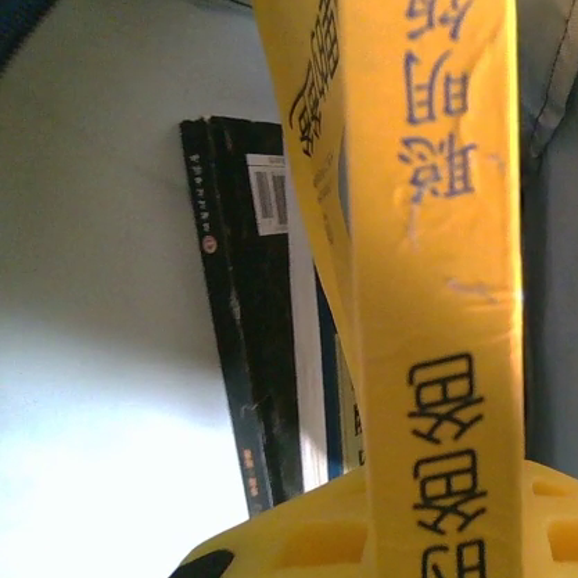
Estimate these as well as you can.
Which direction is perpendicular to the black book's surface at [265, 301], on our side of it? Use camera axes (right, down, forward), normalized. (0.51, -0.03, -0.86)
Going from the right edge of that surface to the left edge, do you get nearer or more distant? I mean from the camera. nearer
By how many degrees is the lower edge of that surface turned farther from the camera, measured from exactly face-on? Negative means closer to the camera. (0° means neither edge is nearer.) -1
